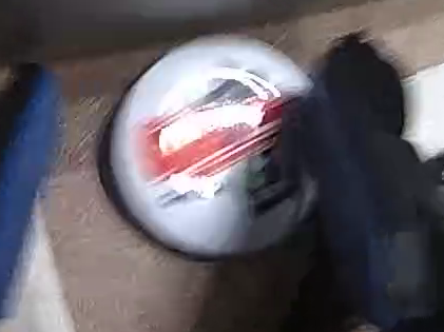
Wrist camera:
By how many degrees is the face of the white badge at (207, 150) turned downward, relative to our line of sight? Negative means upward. -4
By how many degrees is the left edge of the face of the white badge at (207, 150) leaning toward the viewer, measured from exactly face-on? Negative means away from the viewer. 10
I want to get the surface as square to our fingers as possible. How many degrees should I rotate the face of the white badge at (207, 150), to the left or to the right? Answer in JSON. {"turn": "left", "degrees": 9}
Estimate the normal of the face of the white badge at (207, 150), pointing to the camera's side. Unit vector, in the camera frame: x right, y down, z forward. x=0.20, y=-0.04, z=-0.98
